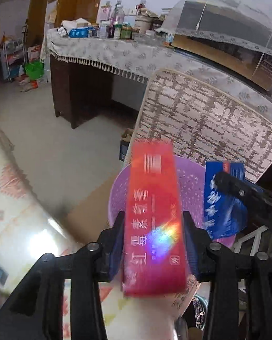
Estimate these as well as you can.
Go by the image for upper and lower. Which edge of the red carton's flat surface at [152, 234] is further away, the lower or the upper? The upper edge
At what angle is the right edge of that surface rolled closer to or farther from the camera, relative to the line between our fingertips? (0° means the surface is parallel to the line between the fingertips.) 0°
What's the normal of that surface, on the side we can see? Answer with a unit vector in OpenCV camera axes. x=-0.08, y=-0.62, z=-0.78
